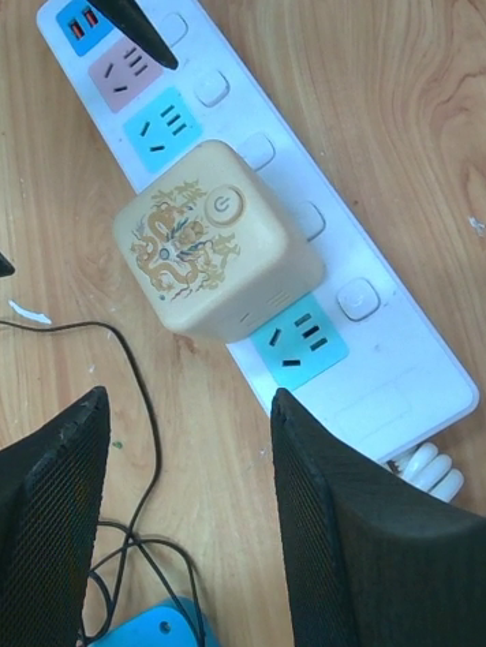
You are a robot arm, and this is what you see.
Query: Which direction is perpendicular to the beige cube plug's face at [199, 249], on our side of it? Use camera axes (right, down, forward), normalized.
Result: x=-0.33, y=-0.10, z=-0.94
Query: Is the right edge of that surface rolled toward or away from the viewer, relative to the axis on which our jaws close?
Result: toward
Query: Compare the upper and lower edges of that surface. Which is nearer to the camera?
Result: lower
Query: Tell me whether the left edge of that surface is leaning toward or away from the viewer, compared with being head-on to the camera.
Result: away
